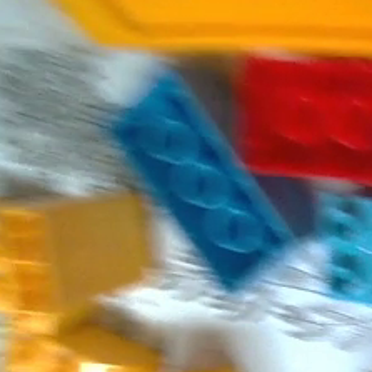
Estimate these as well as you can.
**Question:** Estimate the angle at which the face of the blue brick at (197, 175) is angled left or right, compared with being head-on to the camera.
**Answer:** 37° left

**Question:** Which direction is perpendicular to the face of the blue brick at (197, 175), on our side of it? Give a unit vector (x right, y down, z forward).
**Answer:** x=-0.61, y=0.13, z=-0.78

